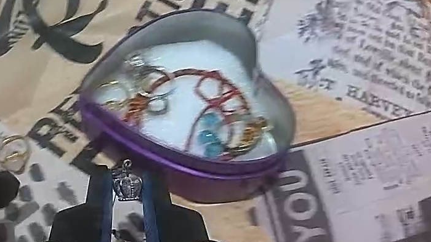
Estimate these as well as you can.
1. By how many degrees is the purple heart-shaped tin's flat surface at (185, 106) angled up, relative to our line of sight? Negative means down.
41
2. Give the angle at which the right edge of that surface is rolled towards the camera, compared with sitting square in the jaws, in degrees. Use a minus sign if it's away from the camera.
-2
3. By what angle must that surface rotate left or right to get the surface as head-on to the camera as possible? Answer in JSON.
{"turn": "left", "degrees": 13}
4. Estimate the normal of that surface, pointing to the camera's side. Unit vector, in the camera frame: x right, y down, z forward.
[0.23, -0.62, -0.75]
